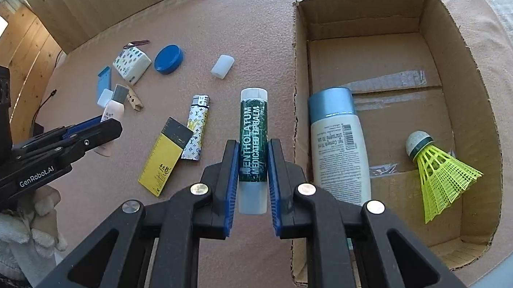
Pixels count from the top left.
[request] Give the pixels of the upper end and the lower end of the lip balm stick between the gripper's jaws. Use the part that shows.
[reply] 254,87 and 251,215
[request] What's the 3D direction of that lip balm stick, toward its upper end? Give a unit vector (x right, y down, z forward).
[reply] (0.02, -0.99, 0.12)
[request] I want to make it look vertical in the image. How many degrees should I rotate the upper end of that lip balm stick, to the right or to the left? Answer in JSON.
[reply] {"turn": "left", "degrees": 1}
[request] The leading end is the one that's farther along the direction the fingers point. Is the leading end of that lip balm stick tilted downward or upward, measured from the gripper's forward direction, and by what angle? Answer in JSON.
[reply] {"direction": "up", "degrees": 54}
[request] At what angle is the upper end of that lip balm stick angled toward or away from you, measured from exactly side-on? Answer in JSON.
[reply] {"direction": "away", "degrees": 6}
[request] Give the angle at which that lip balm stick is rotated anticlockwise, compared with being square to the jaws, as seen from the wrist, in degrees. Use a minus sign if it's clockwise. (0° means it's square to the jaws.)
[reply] -2
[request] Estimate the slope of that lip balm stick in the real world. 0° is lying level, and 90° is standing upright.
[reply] 9 degrees
